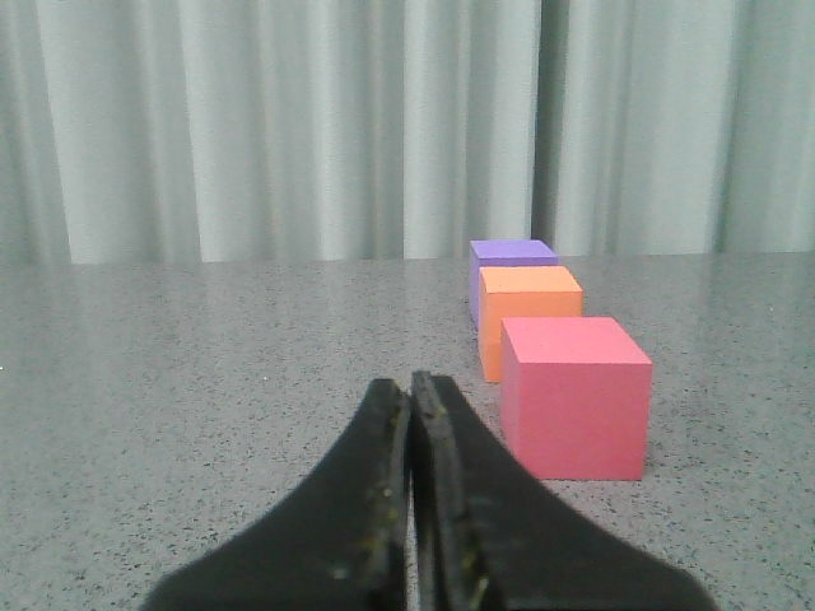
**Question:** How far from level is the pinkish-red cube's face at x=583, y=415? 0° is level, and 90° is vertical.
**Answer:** 89 degrees

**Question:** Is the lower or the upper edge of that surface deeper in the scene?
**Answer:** the lower edge

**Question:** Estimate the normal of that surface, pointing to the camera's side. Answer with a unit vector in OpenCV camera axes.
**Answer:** (-0.03, 0.33, -0.94)

